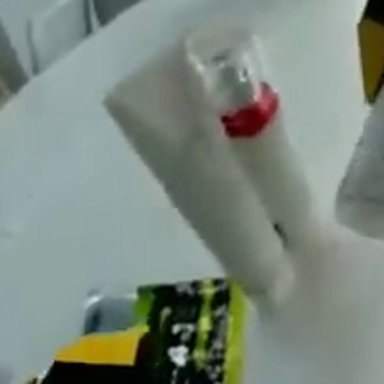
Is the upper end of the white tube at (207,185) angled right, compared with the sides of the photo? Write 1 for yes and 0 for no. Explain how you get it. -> Ends: upper (140,67); lower (284,298)
Result: 0
